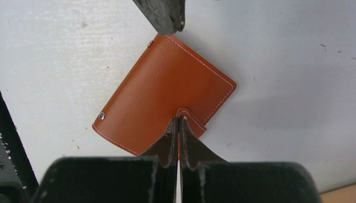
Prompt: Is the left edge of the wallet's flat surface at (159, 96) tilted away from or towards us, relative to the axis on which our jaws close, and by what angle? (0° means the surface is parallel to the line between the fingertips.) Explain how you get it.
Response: Normal (right, down, forward): (0.03, 0.31, -0.95)
Line between the fingertips: (1.00, 0.00, -0.01)
Result: towards by 2 degrees

